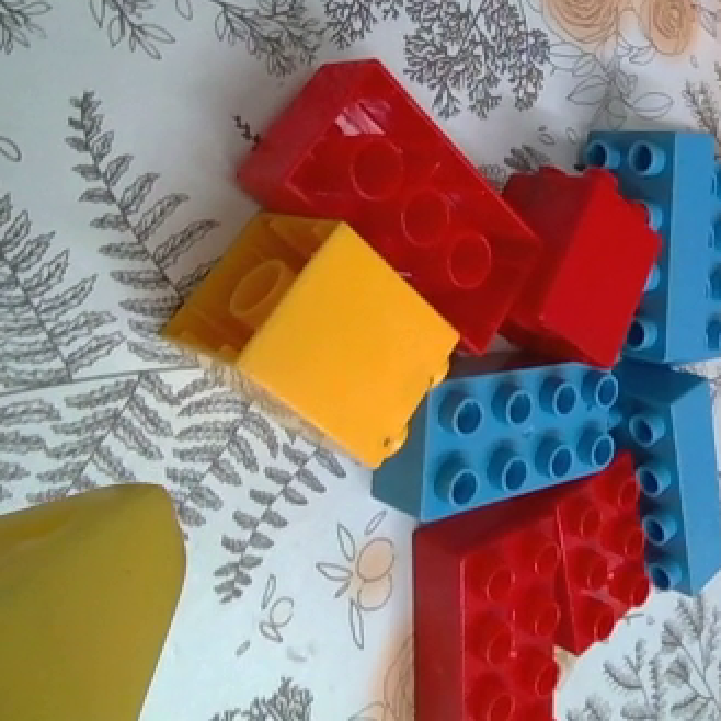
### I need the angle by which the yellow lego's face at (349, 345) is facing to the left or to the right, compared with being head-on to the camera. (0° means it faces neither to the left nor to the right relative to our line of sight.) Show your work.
Normal (right, down, forward): [0.56, 0.18, -0.81]
Result: 34° right

